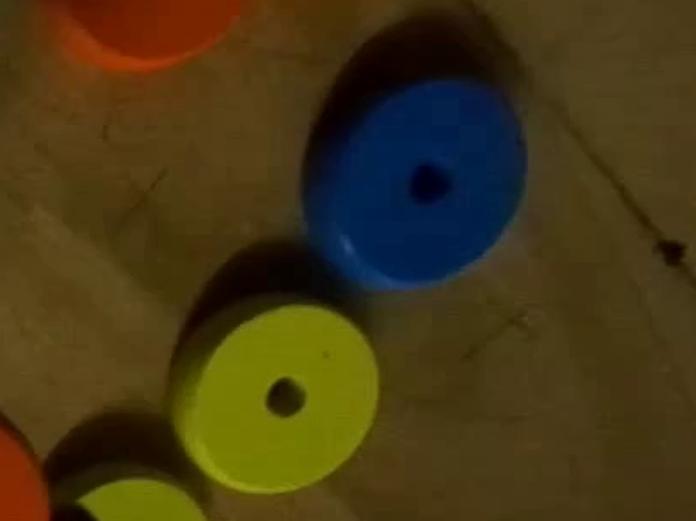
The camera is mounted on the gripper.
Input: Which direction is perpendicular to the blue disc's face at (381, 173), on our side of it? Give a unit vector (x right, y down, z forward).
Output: x=0.50, y=0.13, z=-0.86
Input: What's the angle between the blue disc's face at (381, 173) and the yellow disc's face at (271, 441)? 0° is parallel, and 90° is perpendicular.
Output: 2 deg
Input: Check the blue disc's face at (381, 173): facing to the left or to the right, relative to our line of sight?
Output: right
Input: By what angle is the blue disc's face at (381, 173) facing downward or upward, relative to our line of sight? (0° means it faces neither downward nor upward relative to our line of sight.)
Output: 5 deg down
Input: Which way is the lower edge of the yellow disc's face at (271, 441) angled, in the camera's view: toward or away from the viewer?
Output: away
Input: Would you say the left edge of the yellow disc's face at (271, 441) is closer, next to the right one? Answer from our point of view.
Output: yes
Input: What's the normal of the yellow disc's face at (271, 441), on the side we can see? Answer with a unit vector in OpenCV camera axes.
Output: x=0.52, y=0.15, z=-0.84
